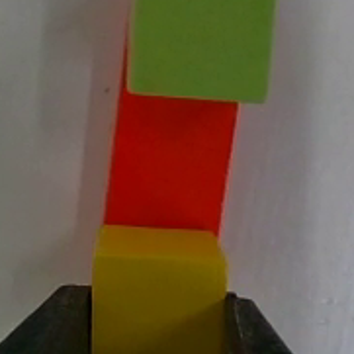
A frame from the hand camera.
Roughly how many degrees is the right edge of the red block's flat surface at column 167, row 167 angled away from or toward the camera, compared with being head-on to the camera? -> Away from the camera by 3 degrees
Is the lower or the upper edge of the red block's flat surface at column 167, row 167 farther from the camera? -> The lower edge
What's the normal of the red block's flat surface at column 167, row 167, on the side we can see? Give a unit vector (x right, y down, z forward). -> [0.06, 0.16, -0.98]
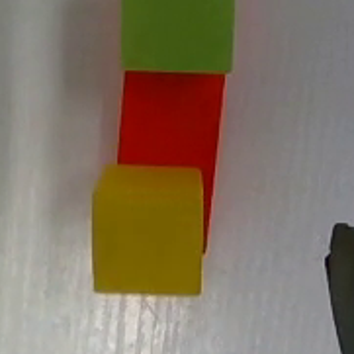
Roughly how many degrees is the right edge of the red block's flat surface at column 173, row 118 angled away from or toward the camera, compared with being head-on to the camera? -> Toward the camera by 3 degrees
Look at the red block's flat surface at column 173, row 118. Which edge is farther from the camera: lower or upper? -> The lower edge
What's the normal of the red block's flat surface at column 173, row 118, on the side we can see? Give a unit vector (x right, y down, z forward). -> [-0.05, 0.24, -0.97]
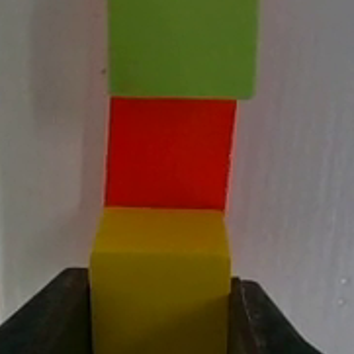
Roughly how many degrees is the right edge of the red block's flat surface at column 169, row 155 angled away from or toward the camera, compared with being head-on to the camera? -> Toward the camera by 1 degree
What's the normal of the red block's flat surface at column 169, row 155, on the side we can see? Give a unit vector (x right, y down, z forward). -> [-0.01, 0.27, -0.96]
